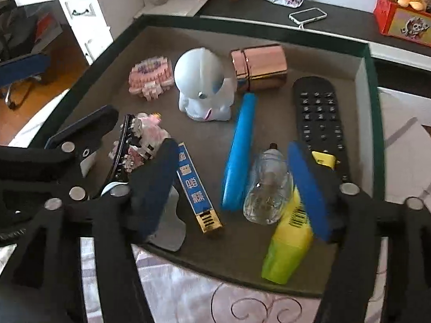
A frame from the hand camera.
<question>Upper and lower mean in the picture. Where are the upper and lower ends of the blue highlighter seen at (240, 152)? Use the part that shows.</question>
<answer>(250, 93) and (229, 210)</answer>
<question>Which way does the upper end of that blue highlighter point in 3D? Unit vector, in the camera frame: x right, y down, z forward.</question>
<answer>(0.21, -0.89, 0.40)</answer>
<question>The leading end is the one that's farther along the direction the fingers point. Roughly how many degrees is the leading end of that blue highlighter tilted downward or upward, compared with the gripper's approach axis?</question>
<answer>32 degrees upward.</answer>
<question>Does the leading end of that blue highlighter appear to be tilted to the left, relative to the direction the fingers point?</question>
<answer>No.</answer>
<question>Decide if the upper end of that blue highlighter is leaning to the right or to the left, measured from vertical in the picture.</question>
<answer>To the right.</answer>
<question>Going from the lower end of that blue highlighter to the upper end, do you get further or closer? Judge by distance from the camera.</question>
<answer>Further.</answer>
